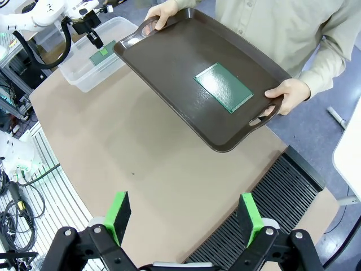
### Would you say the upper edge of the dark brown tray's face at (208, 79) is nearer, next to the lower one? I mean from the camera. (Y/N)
N

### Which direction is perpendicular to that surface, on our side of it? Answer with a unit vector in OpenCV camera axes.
[0.00, -0.37, -0.93]

